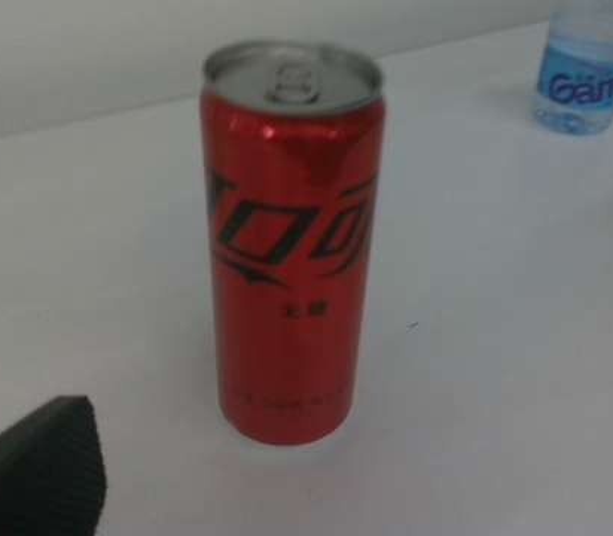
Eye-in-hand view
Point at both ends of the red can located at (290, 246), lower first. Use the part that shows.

(281, 444) and (299, 43)

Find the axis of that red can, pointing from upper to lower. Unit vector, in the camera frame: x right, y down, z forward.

(-0.05, 0.80, 0.60)

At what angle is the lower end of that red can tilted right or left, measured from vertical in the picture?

Left by 3 degrees

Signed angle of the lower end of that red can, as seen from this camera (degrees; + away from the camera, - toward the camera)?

38

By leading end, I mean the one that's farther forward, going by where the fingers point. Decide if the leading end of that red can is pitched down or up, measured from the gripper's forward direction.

Down

